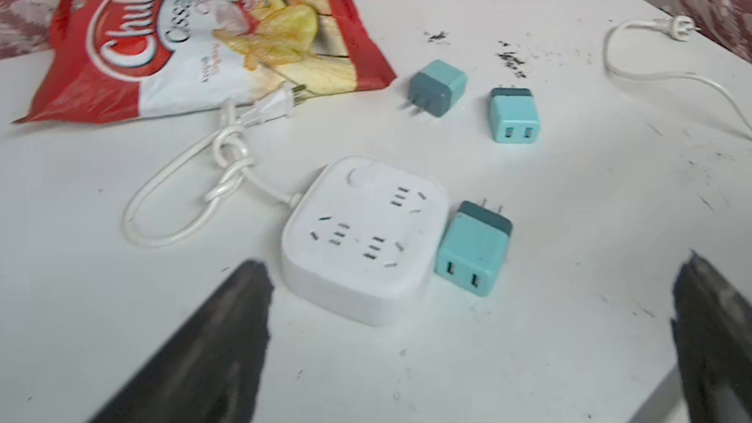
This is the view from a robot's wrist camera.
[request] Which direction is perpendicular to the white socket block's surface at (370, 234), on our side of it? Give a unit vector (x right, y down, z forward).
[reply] [0.02, -0.65, -0.76]
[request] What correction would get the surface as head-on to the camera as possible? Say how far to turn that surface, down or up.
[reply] turn it down by 38°
